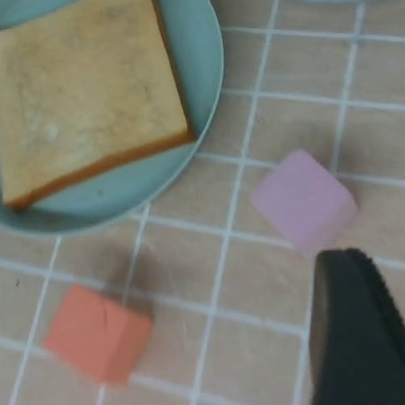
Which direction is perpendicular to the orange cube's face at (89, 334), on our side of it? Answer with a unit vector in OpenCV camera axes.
(-0.27, -0.26, -0.93)
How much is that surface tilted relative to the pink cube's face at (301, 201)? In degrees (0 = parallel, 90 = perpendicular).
1°
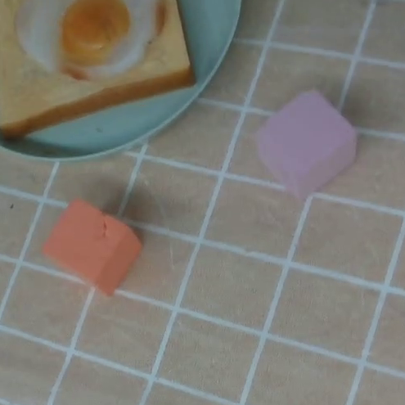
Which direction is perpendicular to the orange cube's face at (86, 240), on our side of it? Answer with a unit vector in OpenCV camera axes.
(-0.14, -0.34, -0.93)
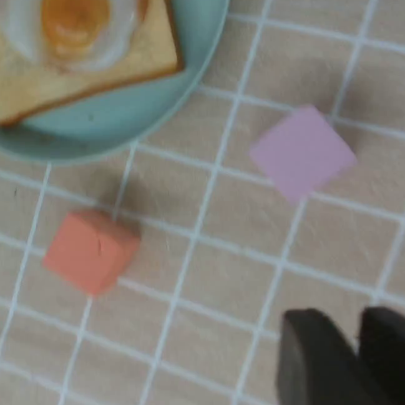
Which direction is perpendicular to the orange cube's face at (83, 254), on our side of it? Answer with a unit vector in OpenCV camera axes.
(-0.17, 0.06, -0.98)
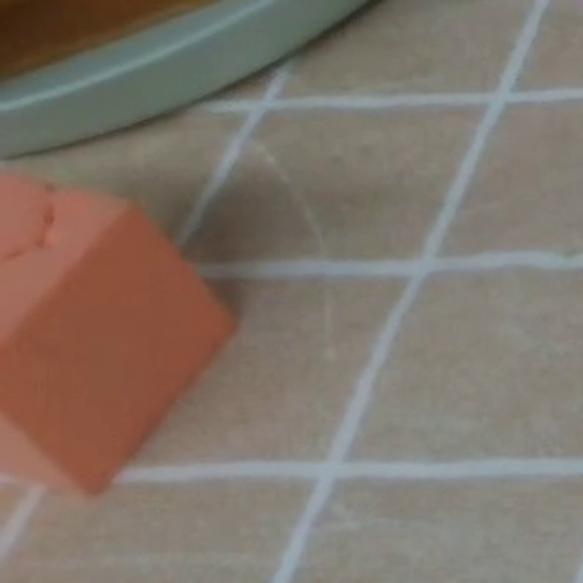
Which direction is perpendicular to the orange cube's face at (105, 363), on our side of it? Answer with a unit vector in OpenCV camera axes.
(0.70, 0.23, -0.67)
